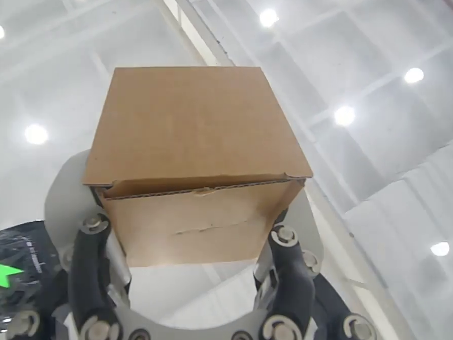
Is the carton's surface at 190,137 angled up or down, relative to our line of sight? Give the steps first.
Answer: Normal (right, down, forward): [0.09, -0.66, -0.74]
Result: up
